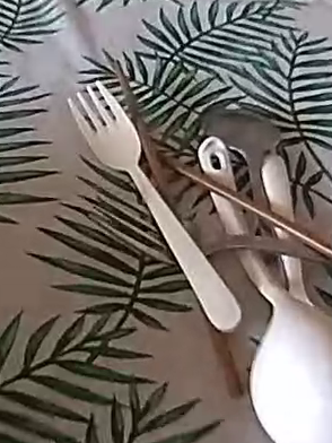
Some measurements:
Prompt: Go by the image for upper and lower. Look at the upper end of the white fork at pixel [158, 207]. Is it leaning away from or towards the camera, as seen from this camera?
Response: Away

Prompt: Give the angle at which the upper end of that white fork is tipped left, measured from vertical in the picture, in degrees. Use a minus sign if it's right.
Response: 33

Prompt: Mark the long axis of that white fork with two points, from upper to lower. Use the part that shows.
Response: [79, 88] and [235, 328]

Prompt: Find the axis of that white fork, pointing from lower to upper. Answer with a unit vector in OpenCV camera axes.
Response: (-0.41, -0.64, 0.65)

